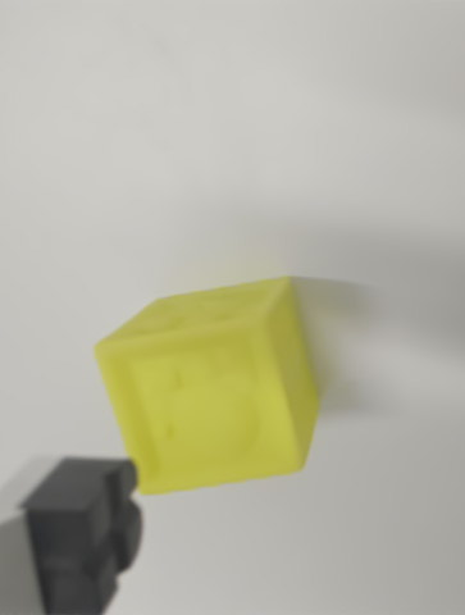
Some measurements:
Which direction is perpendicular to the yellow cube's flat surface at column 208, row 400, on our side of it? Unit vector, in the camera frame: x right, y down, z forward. [-0.22, 0.26, -0.94]
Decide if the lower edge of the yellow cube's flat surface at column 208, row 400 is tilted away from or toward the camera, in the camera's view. away
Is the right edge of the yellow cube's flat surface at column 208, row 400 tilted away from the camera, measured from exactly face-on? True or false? false
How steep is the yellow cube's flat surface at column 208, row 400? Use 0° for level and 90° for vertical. 1 deg
